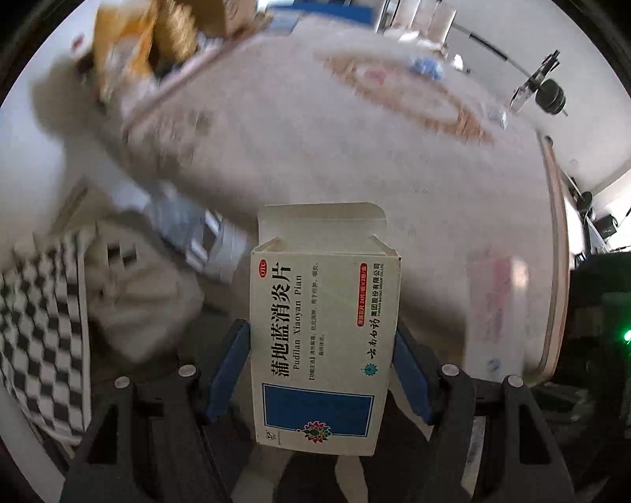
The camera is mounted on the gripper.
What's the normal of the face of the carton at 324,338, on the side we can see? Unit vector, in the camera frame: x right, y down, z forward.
x=-0.15, y=-0.09, z=-0.99

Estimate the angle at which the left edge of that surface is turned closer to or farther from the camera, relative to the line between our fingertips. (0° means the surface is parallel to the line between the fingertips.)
9 degrees farther

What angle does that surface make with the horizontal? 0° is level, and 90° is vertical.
18 degrees

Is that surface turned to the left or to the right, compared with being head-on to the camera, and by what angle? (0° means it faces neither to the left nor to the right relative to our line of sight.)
7 degrees left

